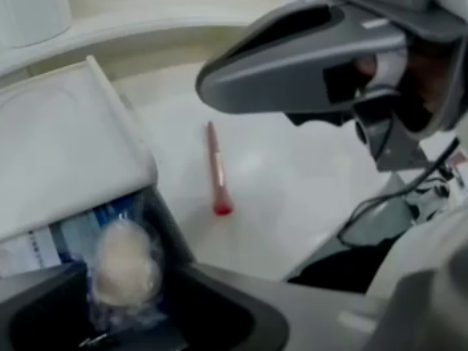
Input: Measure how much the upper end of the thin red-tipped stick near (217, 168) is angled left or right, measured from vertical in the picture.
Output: 9° left
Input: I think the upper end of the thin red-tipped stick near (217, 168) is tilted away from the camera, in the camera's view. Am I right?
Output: Yep
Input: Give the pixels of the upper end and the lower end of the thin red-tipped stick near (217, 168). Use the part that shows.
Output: (208, 122) and (223, 215)
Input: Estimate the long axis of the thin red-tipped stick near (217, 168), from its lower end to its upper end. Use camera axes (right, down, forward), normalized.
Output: (-0.16, -0.87, 0.46)
